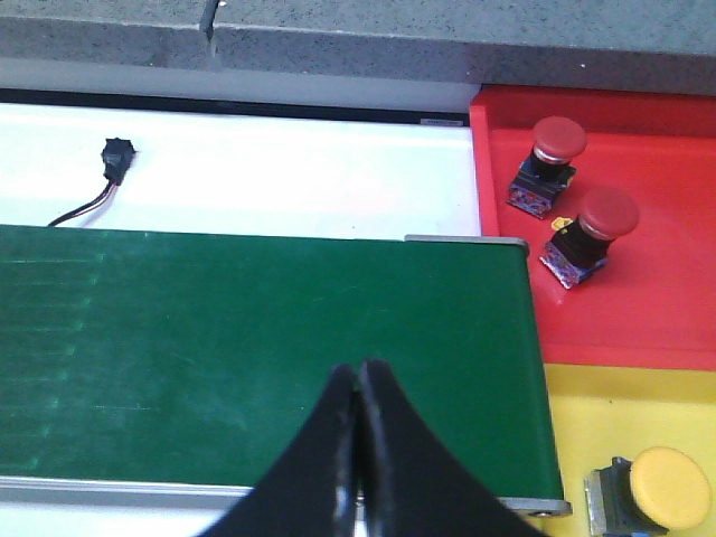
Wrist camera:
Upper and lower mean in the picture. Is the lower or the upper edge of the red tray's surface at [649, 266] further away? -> upper
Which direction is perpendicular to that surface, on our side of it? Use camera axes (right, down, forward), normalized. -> [0.02, -0.52, -0.86]
